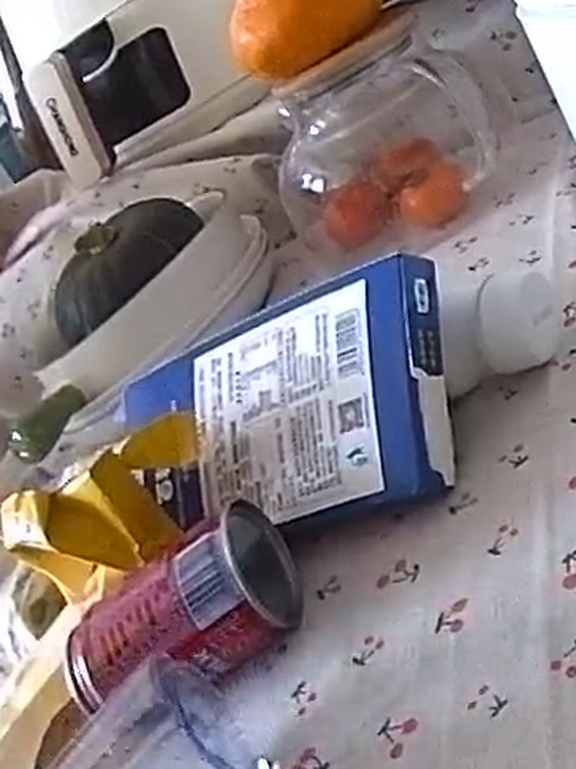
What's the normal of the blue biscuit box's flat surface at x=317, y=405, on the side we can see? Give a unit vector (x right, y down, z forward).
x=-0.65, y=-0.07, z=-0.76
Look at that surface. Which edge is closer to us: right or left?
right
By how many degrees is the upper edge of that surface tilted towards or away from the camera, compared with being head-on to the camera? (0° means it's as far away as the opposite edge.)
4 degrees away
